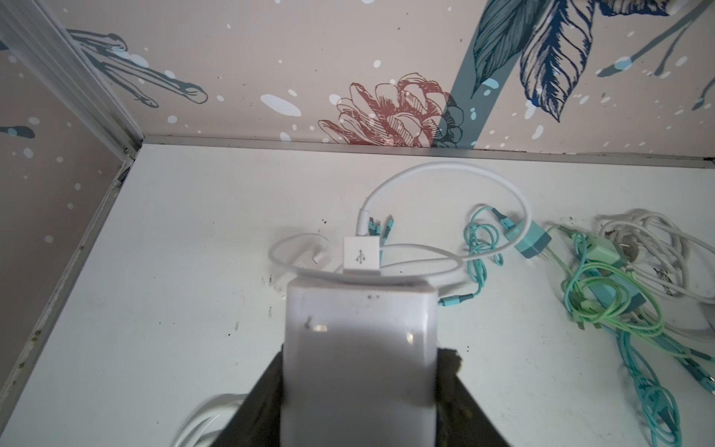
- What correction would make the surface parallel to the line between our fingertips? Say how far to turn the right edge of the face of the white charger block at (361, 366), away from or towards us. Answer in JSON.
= {"turn": "away", "degrees": 1}
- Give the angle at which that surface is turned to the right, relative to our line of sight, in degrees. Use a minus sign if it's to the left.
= 1
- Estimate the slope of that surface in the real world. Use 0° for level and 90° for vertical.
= 28°
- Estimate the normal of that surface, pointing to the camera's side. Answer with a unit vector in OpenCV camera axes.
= [-0.01, -0.02, -1.00]
